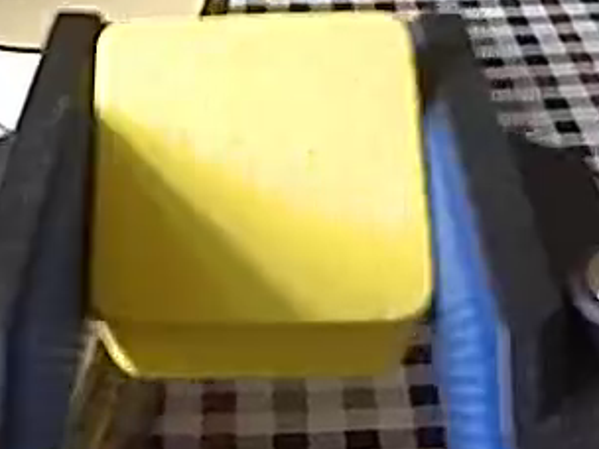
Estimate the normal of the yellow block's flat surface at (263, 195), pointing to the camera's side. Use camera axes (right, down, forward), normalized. (-0.05, -0.26, -0.96)
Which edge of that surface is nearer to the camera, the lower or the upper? The lower edge
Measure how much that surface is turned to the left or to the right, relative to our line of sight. 5 degrees to the left
